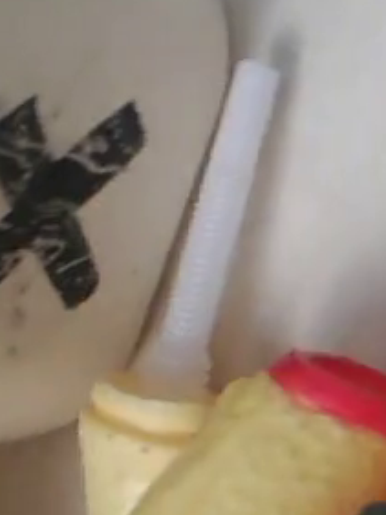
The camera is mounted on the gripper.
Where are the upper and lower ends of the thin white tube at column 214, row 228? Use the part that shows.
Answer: column 261, row 63 and column 167, row 391
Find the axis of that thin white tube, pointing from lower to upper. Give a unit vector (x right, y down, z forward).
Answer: x=0.27, y=-0.96, z=0.06
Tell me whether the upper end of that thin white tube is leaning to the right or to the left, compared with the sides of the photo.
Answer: to the right
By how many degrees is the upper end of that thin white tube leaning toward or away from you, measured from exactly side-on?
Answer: away from me by 5 degrees
